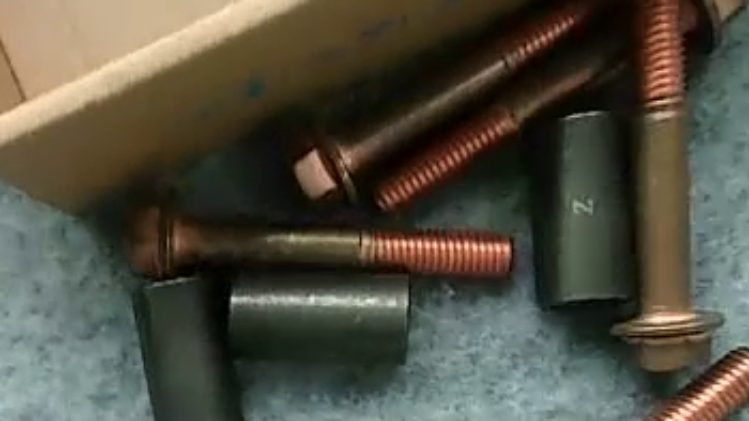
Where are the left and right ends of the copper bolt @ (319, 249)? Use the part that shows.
(129, 242) and (513, 255)
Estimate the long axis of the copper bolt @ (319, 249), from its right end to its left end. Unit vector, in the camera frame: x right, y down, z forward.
(-1.00, -0.04, -0.07)
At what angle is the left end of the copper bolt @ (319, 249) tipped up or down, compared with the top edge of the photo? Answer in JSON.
{"direction": "up", "degrees": 2}
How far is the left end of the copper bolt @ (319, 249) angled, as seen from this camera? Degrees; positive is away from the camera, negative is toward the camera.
-1
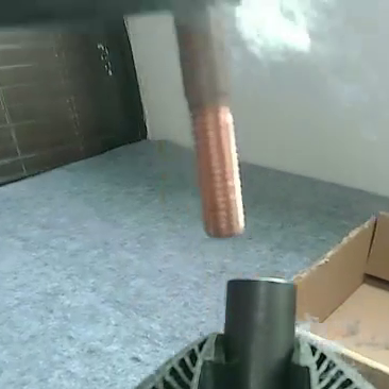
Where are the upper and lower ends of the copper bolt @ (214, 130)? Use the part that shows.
(197, 8) and (228, 237)
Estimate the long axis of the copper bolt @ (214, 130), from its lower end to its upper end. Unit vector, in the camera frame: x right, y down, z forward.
(-0.13, -0.99, -0.07)
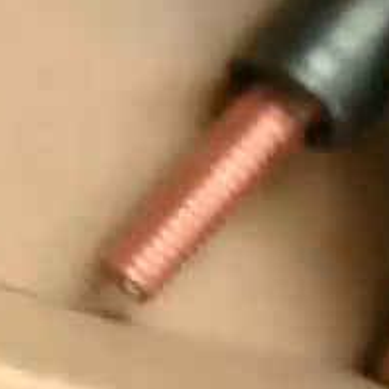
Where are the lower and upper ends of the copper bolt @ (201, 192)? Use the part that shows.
(117, 284) and (295, 88)
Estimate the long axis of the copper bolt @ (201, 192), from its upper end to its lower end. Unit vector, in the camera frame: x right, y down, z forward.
(-0.63, 0.75, -0.20)
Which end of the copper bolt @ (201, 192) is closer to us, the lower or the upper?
Lower.
